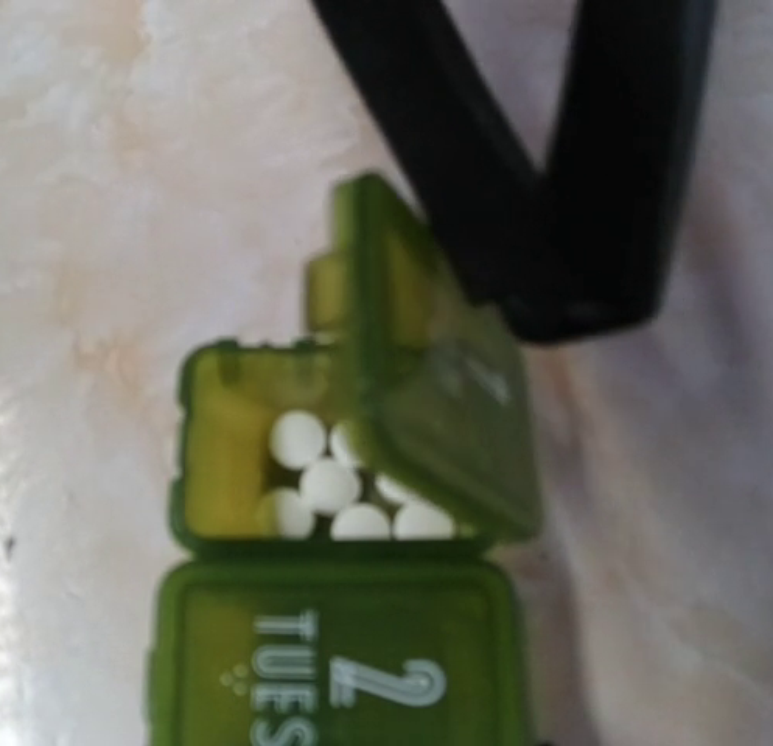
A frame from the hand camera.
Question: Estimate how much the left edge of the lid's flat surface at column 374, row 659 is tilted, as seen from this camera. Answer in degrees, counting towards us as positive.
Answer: 6

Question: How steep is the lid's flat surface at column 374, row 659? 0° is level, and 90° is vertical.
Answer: 7 degrees.

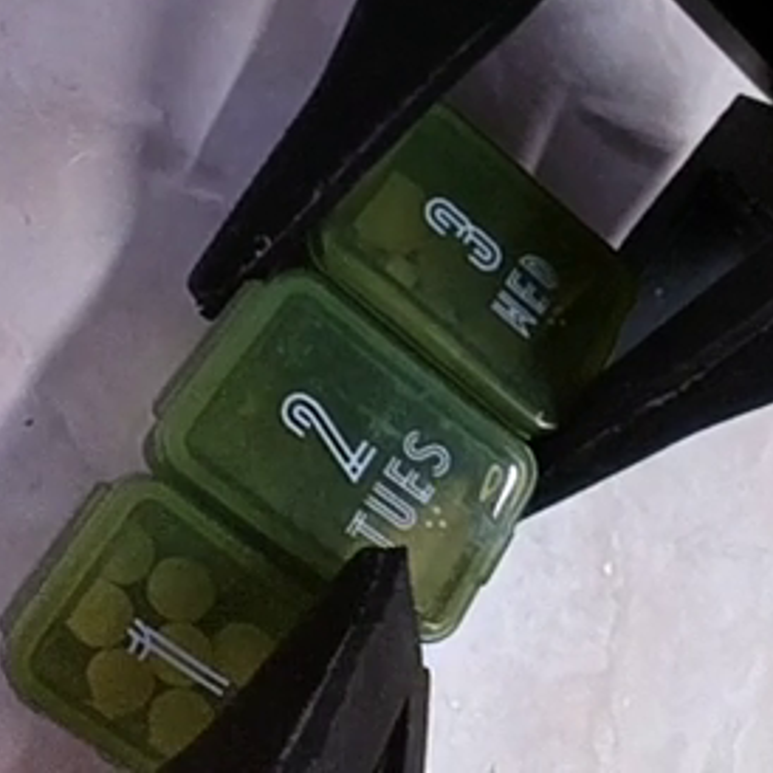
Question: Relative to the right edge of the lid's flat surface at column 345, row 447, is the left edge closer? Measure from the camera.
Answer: Yes.

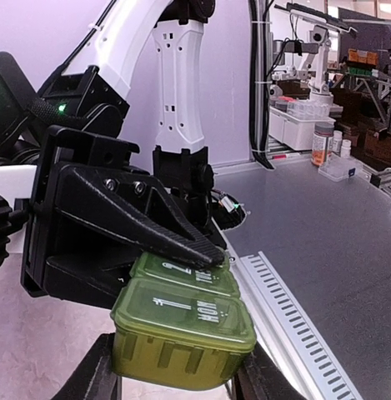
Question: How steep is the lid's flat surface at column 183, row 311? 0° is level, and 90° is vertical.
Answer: 24 degrees.

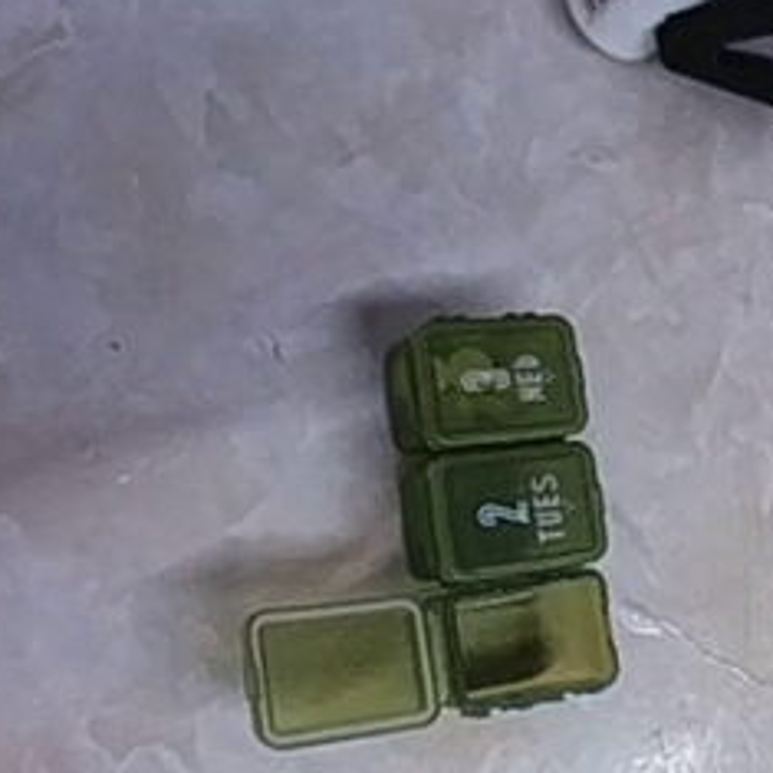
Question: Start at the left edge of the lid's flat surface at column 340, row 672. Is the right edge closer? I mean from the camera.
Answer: No.

